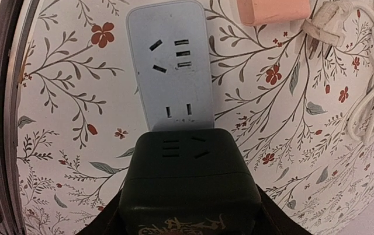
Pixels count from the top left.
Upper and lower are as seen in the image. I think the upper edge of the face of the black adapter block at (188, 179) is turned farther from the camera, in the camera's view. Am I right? Yep.
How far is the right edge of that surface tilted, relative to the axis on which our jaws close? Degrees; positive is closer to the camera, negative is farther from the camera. 2
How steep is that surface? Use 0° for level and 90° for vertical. 89°.
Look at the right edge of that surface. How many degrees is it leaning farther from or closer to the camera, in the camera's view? Closer by 4°.
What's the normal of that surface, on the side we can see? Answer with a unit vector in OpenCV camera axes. [-0.05, -0.88, -0.47]
